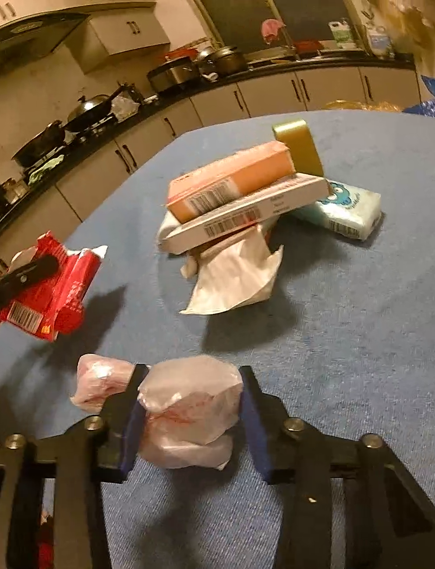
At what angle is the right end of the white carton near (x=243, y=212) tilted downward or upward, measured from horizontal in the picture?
Up by 23°
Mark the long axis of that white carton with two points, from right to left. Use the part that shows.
(x=327, y=180) and (x=159, y=250)
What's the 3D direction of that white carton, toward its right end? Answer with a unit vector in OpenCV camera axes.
(0.92, -0.39, -0.10)
